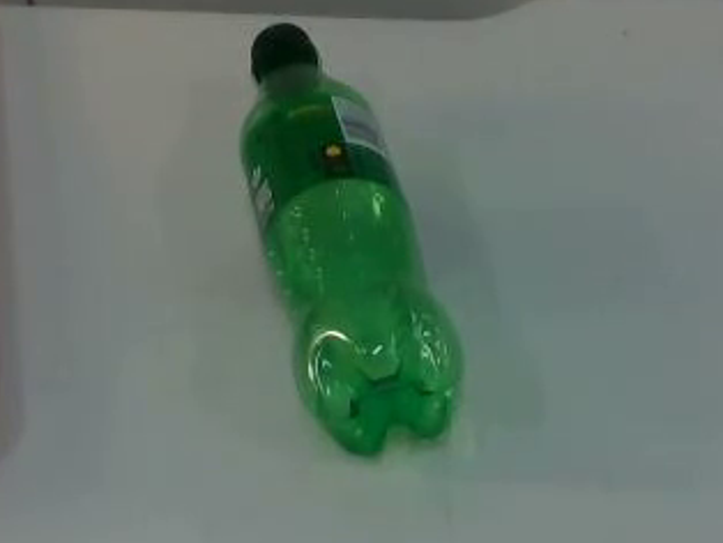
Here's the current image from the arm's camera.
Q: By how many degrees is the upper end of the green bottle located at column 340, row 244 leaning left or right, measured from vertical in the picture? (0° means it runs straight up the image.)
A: left by 16 degrees
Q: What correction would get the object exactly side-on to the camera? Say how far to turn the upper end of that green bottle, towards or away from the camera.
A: turn it towards the camera by 46 degrees
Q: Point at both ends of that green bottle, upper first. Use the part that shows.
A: column 277, row 25 and column 399, row 447
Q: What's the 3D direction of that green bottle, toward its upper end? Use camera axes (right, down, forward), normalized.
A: x=-0.21, y=-0.69, z=0.69
